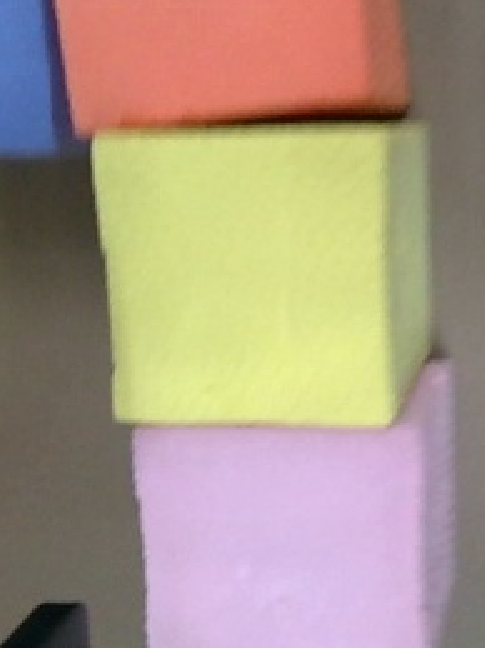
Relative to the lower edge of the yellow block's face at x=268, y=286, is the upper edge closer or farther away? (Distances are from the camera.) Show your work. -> Normal (right, down, forward): [-0.32, 0.21, -0.92]
Result: Closer
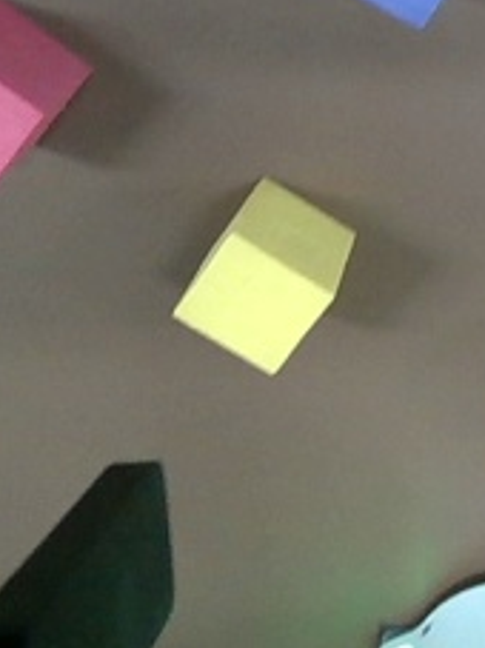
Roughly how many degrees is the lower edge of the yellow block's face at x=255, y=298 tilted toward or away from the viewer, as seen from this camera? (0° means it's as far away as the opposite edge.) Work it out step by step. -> Normal (right, down, forward): [-0.27, 0.54, -0.80]
Result: Away from the viewer by 33°
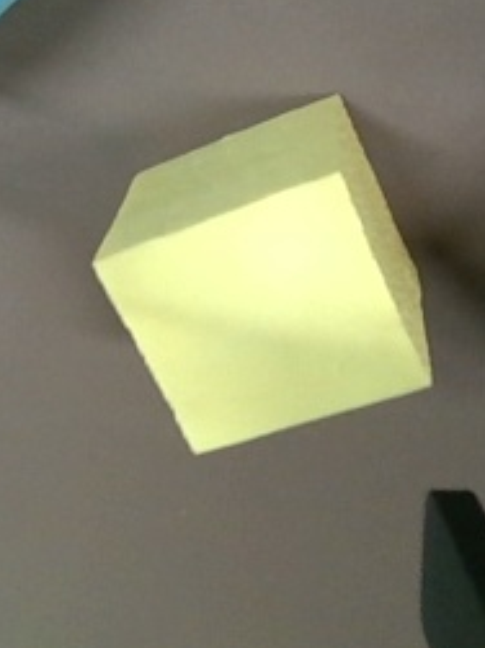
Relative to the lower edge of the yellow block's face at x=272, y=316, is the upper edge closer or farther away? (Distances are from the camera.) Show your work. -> Normal (right, down, forward): [-0.10, 0.49, -0.87]
Result: Closer
